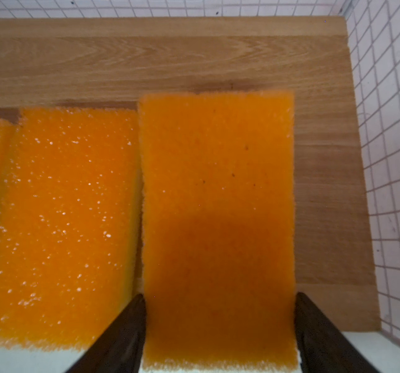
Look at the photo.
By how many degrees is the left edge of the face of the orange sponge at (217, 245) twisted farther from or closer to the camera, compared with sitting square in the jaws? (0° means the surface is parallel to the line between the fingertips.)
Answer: farther from the camera by 2°
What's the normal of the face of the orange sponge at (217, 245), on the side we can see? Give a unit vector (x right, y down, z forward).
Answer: [-0.10, 0.00, -0.99]
